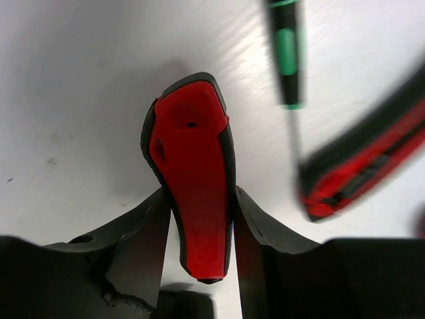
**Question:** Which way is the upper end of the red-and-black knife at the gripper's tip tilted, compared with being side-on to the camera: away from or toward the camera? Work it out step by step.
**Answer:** Ends: upper 181,74; lower 211,283
Axis, lower to upper (right, down, forward): (-0.07, -0.80, -0.60)
Result: toward

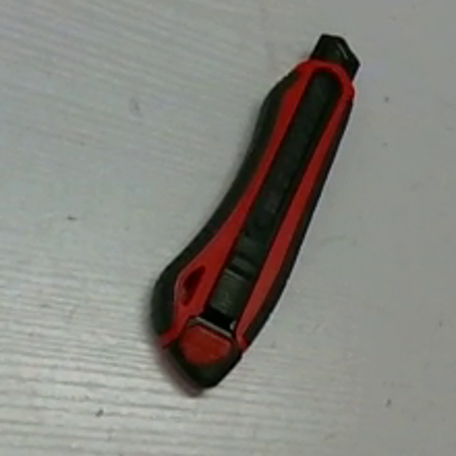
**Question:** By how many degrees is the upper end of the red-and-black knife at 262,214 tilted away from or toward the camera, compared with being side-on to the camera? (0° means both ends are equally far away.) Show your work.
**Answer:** Ends: upper 348,43; lower 181,377
Axis, lower to upper (right, down, forward): (0.42, -0.79, 0.45)
Result: 30 degrees away

